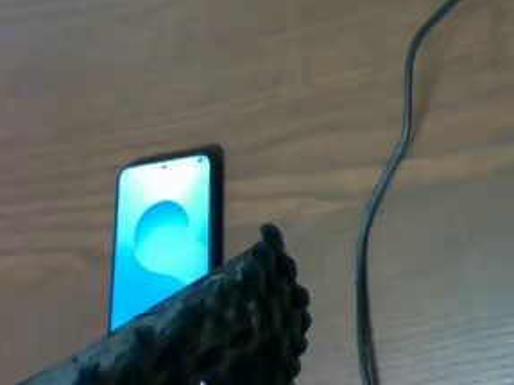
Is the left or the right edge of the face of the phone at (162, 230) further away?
the left edge
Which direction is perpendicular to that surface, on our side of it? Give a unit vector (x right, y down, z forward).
(-0.61, -0.03, -0.79)
